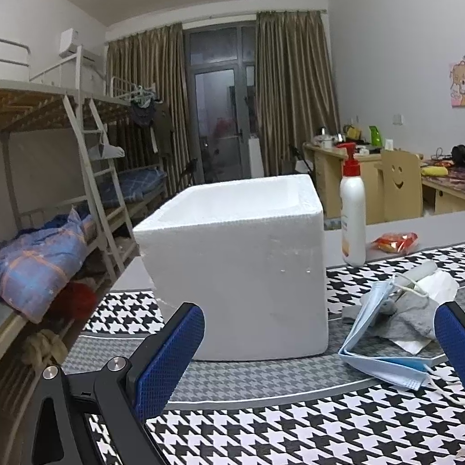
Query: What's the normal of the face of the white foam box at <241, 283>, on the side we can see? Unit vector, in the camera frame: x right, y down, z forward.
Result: x=-0.18, y=0.37, z=-0.91
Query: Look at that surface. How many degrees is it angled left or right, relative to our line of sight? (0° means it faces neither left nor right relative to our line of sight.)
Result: Left by 10°
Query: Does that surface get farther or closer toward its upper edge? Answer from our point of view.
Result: Closer
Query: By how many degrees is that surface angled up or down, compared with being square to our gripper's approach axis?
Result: Down by 4°
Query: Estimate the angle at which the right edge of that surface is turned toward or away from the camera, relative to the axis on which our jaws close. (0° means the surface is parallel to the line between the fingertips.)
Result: Away by 6°
